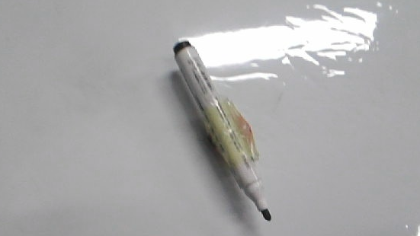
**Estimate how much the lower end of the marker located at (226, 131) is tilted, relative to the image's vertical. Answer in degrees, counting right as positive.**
27

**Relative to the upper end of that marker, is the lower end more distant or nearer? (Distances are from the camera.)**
nearer

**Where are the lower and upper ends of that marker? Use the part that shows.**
(271, 219) and (180, 41)

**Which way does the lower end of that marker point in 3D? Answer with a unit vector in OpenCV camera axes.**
(0.44, 0.87, -0.20)

